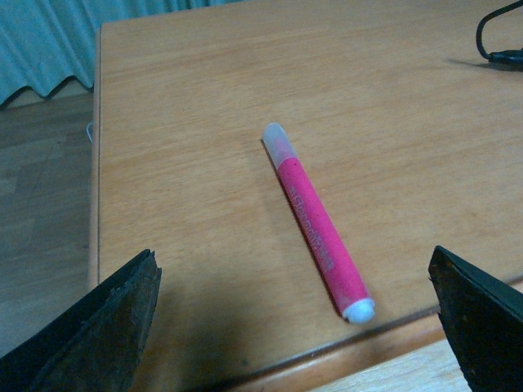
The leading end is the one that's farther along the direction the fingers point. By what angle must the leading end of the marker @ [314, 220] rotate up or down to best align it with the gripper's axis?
turn it 18 degrees down
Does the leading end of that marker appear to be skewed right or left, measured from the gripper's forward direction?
left
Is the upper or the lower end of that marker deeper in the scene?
upper
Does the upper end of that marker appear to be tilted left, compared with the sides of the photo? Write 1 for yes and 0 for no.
1
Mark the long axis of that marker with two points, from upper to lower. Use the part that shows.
[268, 124] and [363, 323]
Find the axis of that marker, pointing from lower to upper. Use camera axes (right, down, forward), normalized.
(-0.26, -0.72, 0.64)
